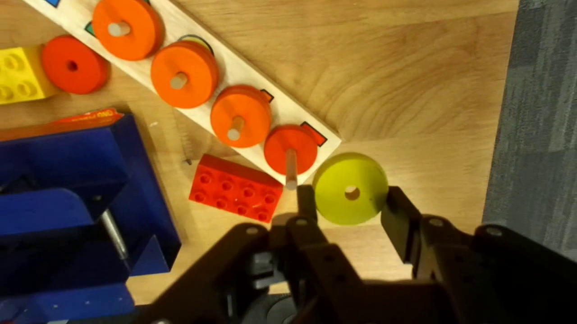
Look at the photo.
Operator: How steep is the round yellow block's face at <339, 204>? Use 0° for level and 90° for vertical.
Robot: 15°.
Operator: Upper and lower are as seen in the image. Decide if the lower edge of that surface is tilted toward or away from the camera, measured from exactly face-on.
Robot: Away.
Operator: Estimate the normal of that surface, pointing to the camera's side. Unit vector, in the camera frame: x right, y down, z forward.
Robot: (-0.01, 0.19, -0.98)
